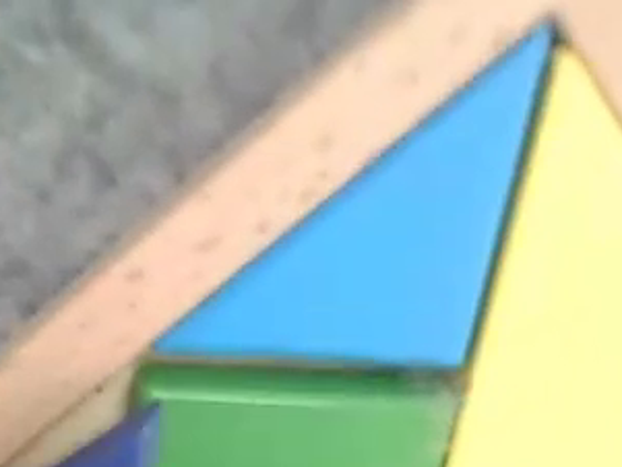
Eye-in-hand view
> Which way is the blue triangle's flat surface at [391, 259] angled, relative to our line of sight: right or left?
Right.
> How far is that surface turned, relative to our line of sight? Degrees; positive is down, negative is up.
16
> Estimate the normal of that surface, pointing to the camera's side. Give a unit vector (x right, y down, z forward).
(0.20, 0.23, -0.95)
